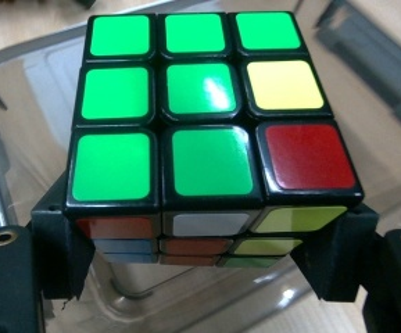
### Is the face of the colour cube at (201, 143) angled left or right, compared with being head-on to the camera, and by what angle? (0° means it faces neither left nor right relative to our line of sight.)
Right by 7 degrees.

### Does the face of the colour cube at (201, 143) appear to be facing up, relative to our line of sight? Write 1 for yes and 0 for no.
1

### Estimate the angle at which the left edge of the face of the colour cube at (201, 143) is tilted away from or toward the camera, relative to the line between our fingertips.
Away by 2 degrees.

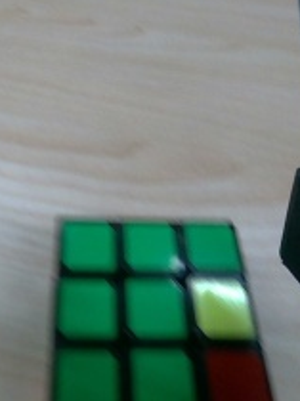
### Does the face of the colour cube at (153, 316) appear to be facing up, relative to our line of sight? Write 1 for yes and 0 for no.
1

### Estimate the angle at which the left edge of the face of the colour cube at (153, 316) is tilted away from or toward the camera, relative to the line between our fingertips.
Toward by 1 degree.

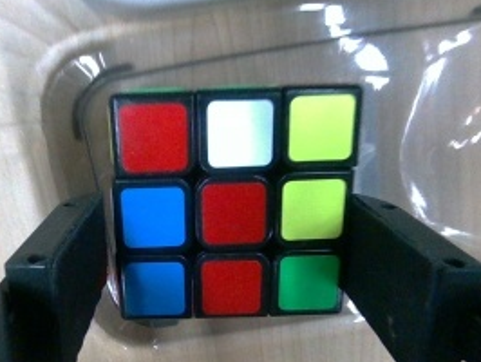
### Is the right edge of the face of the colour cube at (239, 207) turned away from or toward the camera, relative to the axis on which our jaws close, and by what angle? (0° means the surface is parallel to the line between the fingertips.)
Away by 2 degrees.

